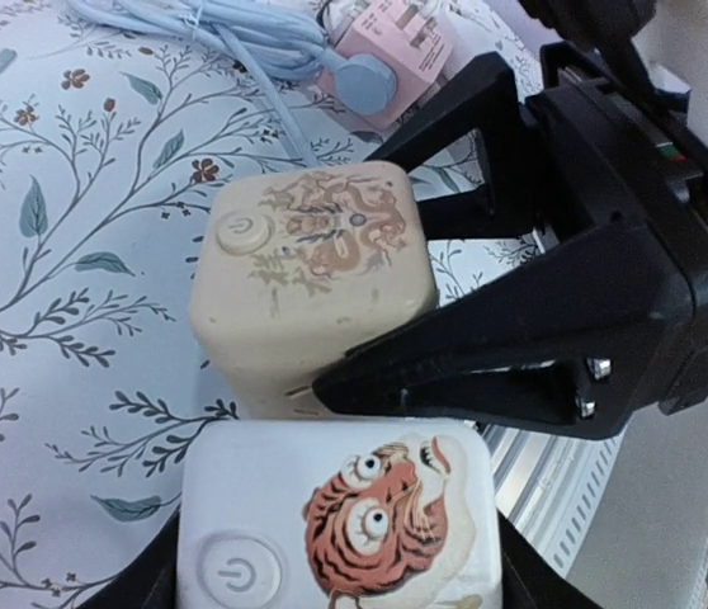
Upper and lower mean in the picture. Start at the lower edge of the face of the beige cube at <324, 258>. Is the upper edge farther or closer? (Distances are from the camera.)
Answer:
Farther.
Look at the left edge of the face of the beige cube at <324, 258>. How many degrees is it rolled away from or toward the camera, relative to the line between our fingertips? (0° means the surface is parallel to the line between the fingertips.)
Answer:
5° away from the camera.
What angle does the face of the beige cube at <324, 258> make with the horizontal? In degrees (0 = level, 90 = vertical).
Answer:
36°.
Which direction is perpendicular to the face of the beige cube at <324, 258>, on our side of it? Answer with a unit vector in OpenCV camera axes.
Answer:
(-0.06, -0.60, -0.80)
